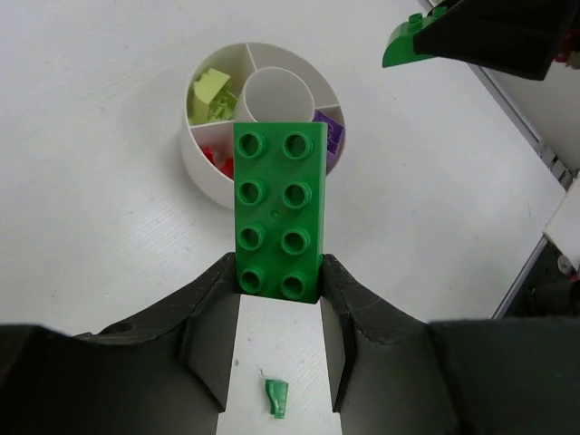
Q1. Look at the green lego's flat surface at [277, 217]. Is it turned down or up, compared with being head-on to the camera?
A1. Down

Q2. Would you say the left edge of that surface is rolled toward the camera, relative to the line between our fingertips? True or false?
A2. False

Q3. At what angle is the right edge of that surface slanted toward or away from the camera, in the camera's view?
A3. 13° toward

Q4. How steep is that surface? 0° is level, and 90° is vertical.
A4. 39°

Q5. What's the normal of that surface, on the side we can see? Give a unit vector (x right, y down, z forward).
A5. [-0.18, 0.16, -0.97]

